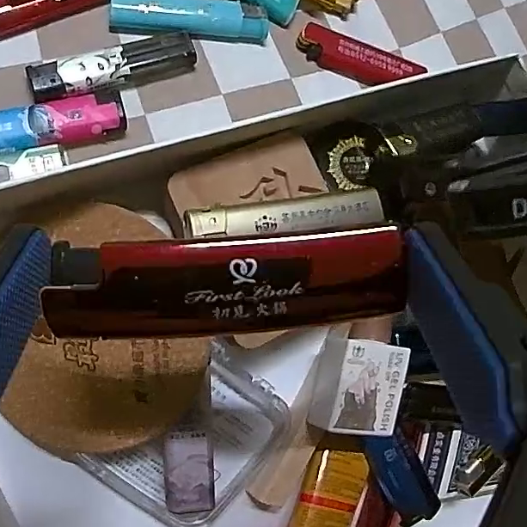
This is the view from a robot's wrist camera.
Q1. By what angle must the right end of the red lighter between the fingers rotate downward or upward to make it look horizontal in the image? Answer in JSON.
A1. {"turn": "down", "degrees": 4}

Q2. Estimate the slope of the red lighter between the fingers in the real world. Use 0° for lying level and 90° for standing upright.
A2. 14 deg

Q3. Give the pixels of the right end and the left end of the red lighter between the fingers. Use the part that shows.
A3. (406, 269) and (42, 293)

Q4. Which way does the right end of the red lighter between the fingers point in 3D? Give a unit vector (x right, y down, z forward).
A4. [0.99, -0.08, 0.07]

